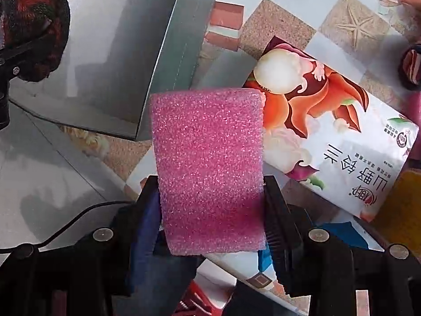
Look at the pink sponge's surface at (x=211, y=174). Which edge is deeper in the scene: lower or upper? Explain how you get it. Normal (right, down, forward): [-0.01, 0.20, -0.98]
Result: the lower edge
